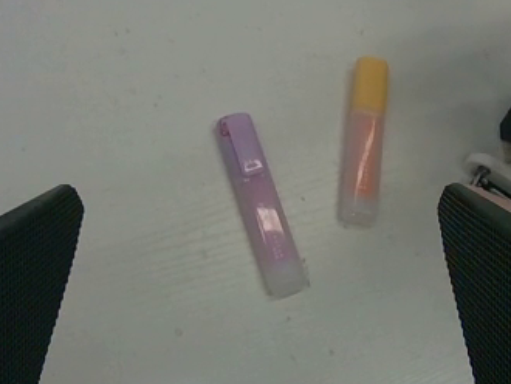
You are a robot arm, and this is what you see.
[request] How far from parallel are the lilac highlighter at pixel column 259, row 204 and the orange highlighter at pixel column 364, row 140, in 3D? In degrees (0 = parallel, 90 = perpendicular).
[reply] 27°
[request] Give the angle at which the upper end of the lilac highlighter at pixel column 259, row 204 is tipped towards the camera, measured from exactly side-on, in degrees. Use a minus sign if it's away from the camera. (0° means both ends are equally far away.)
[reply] -7
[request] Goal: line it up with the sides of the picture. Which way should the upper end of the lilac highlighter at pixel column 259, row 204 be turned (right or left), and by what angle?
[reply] turn it right by 19°
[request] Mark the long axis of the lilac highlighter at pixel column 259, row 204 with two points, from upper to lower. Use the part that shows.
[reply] column 229, row 115 and column 290, row 295
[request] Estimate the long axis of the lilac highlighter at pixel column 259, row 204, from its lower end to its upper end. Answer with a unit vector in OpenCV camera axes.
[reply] (-0.32, -0.94, 0.14)
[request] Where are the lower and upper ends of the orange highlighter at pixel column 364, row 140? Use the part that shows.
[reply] column 357, row 224 and column 372, row 56
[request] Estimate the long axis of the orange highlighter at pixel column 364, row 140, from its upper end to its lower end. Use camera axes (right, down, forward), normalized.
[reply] (-0.14, 0.96, -0.23)
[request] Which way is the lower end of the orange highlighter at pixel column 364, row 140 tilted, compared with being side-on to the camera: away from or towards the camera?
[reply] towards the camera
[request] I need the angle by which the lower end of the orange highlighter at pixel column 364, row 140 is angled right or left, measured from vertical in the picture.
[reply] left by 5°
